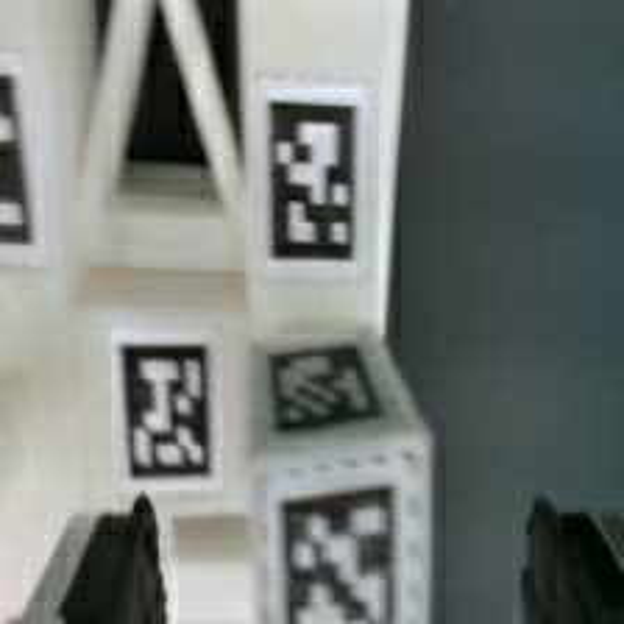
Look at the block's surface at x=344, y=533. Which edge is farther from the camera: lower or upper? Lower.
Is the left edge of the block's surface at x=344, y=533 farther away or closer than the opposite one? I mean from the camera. Closer.
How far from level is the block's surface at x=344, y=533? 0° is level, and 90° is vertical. 2 degrees.
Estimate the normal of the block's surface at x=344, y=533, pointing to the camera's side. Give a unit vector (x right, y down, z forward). x=0.10, y=0.31, z=-0.94
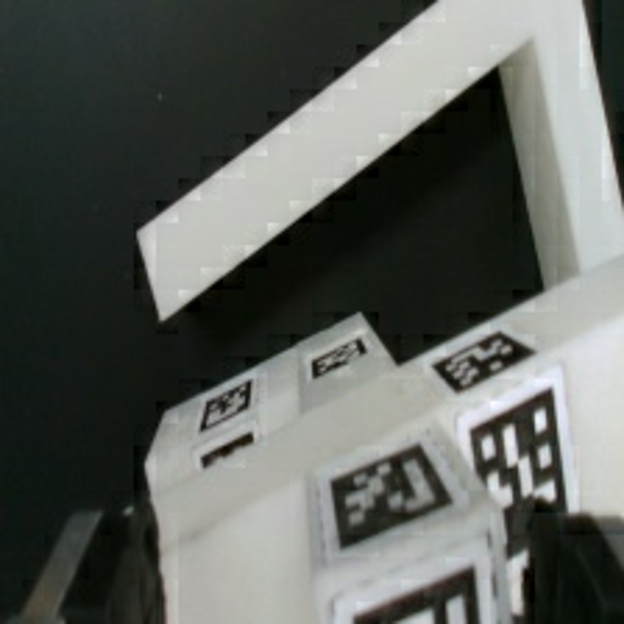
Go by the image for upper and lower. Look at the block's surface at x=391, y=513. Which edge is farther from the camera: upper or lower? Upper.
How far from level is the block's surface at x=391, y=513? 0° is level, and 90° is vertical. 89 degrees.
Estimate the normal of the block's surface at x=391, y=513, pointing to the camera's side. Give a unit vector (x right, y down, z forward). x=-0.24, y=-0.96, z=-0.16
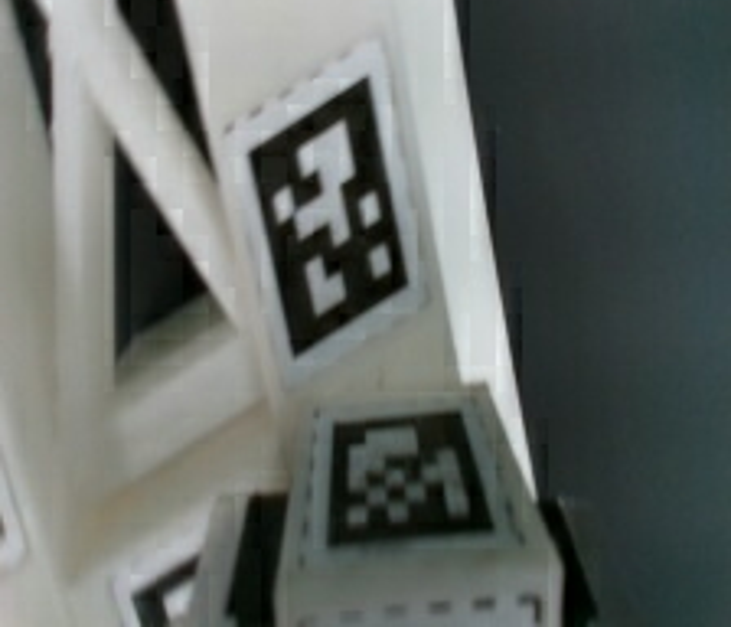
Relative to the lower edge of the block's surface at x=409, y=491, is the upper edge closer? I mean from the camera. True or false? False.
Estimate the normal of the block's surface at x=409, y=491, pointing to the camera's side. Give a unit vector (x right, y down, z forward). x=-0.02, y=-0.93, z=-0.36
